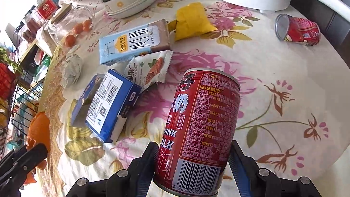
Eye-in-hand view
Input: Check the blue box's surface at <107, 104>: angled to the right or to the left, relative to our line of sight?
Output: Left.
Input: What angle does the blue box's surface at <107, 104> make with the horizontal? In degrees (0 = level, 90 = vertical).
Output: 15°.
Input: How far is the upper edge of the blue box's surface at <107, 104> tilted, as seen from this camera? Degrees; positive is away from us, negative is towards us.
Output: 11
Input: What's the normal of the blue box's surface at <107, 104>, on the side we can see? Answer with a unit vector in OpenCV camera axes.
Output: [-0.29, -0.19, -0.94]
